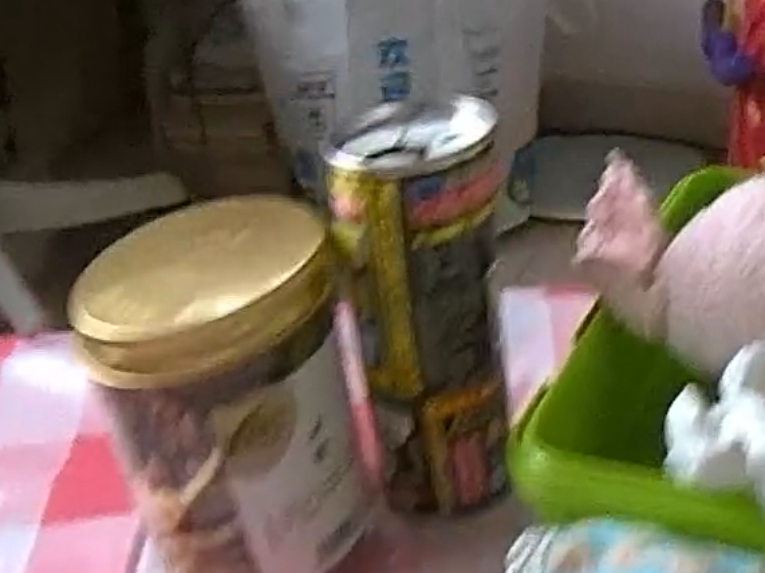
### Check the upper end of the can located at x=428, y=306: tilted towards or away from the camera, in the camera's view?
towards

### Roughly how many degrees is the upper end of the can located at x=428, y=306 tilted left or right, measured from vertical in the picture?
5° left

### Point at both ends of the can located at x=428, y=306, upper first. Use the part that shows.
x=419, y=99 and x=452, y=512

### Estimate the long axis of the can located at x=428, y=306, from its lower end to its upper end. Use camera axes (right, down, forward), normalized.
[-0.11, -0.89, -0.45]

